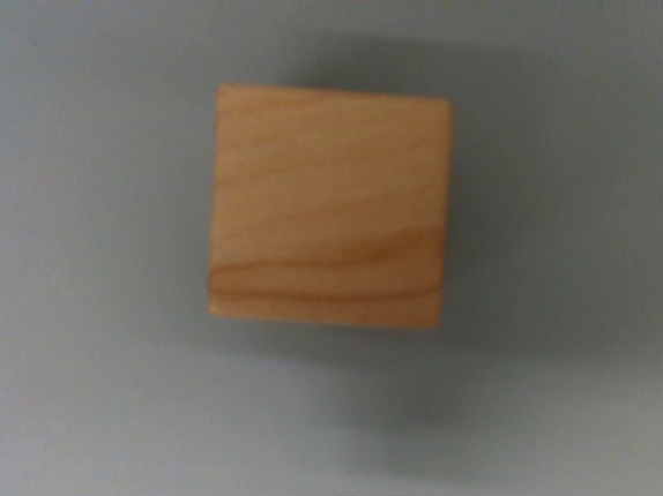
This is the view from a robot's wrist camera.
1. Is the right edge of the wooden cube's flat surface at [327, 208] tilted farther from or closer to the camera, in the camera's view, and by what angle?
3 deg closer
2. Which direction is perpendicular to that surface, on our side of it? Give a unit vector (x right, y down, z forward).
x=-0.04, y=0.02, z=-1.00
